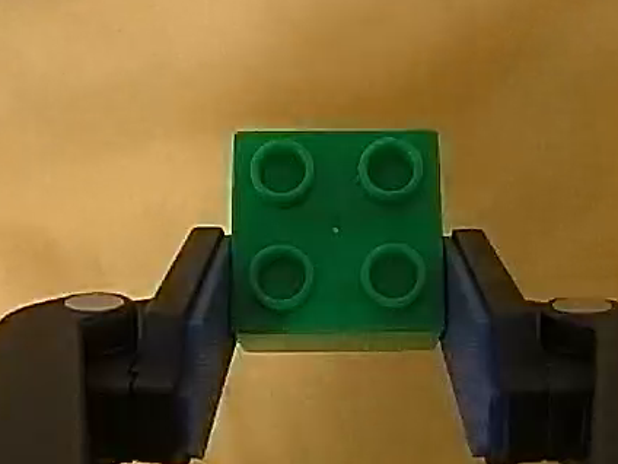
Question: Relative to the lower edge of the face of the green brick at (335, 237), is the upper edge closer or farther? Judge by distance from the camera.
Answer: Farther.

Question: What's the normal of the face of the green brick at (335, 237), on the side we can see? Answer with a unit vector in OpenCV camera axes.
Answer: x=-0.01, y=-0.25, z=-0.97

